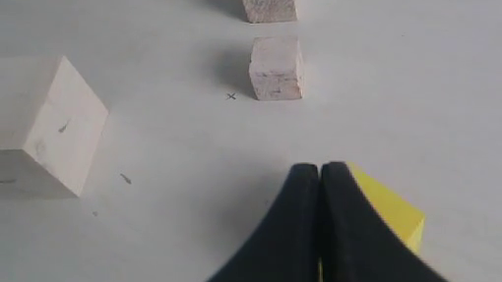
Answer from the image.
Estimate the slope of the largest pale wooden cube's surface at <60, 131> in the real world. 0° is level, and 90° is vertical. 85°
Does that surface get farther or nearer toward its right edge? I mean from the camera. farther
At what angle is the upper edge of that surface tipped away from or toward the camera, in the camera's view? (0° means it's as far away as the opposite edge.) toward by 3°
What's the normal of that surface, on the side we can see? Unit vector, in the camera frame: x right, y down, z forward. x=0.99, y=0.01, z=-0.16
